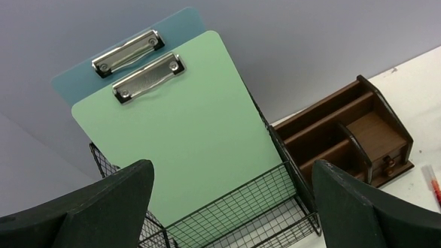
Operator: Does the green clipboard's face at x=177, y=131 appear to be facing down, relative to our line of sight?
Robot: yes
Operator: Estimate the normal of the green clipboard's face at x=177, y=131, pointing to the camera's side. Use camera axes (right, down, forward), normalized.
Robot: x=0.18, y=0.28, z=-0.94
